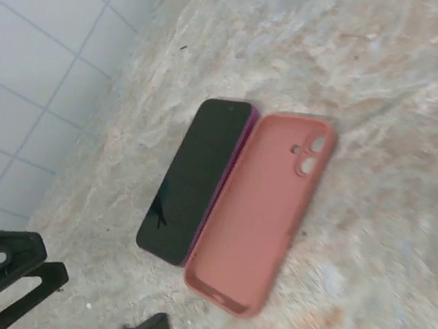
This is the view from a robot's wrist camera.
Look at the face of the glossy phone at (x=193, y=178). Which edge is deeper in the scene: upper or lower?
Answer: Upper
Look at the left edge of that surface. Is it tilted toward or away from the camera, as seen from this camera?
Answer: Away
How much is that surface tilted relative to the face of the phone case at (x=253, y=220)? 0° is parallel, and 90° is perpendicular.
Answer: 0 deg
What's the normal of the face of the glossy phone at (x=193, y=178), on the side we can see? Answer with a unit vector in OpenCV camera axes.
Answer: (-0.63, -0.42, -0.65)
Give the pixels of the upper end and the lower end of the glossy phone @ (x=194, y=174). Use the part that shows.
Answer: (x=233, y=95) and (x=154, y=256)
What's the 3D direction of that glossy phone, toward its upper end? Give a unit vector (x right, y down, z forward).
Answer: (0.43, -0.89, 0.16)
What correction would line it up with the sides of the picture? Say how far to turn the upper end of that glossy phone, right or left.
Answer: Turn it 26 deg left
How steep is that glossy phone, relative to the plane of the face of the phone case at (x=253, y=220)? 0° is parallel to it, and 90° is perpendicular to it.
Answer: 0 deg
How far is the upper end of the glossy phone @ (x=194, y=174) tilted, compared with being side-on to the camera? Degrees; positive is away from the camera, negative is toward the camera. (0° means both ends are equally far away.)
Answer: 7
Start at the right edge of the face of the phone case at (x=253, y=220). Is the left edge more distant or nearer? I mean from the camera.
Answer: More distant
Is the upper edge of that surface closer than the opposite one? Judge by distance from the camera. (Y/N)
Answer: N
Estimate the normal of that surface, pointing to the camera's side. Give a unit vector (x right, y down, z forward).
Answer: (-0.63, -0.42, -0.65)
